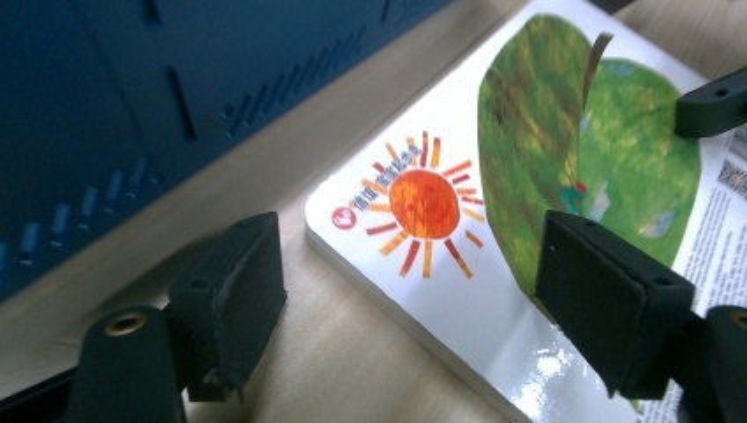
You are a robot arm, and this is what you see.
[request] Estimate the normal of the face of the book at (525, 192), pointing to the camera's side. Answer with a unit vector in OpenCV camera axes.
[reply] (0.19, -0.41, -0.89)
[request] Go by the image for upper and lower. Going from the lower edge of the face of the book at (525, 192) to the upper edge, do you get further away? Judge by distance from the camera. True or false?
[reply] true
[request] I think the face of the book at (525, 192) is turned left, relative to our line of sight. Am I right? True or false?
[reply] false
